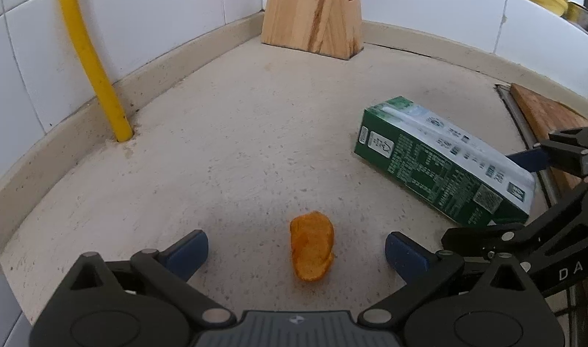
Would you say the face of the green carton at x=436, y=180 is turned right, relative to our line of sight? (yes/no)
no
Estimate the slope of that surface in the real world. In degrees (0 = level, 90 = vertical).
86°
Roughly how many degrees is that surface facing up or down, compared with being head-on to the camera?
28° down
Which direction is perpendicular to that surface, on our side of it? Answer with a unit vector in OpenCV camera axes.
x=-0.77, y=0.40, z=-0.50
